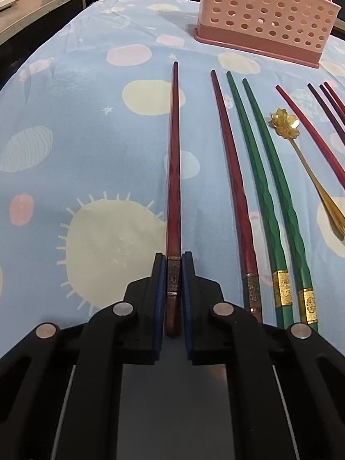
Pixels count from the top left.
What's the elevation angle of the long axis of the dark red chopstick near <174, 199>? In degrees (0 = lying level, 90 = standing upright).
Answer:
1°.
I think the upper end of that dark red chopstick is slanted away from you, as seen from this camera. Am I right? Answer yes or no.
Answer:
Yes.
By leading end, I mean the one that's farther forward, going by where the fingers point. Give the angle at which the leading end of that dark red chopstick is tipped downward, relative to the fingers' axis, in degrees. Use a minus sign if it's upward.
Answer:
-41
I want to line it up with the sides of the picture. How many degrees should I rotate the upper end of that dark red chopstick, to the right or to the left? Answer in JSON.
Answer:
{"turn": "left", "degrees": 1}
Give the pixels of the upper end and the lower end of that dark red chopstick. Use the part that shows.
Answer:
<175, 61> and <172, 337>
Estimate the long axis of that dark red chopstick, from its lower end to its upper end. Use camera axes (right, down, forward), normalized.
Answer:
x=0.01, y=-0.90, z=0.44
